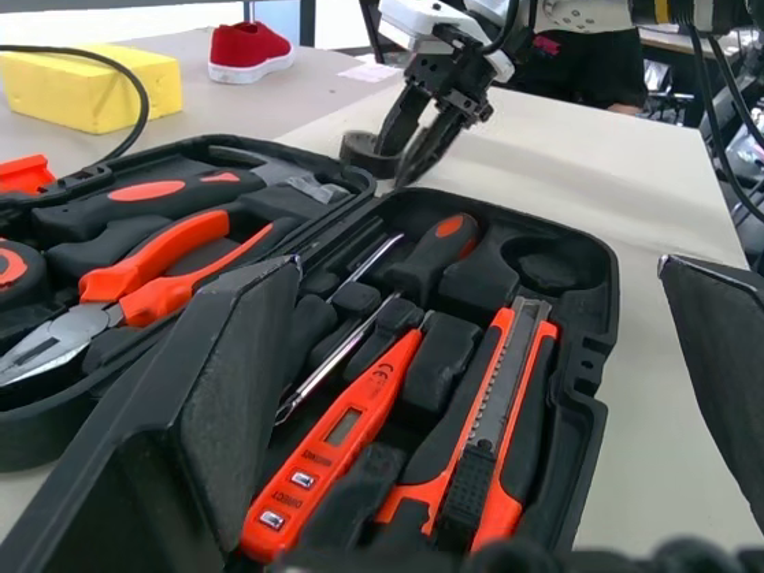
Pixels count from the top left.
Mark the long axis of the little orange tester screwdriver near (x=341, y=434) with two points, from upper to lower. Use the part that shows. (x=420, y=330) and (x=249, y=556)
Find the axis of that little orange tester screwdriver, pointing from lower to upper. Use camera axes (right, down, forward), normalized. [0.46, -0.47, 0.76]
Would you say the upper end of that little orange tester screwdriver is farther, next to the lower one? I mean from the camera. yes
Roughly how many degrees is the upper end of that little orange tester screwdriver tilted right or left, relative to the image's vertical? right by 37°
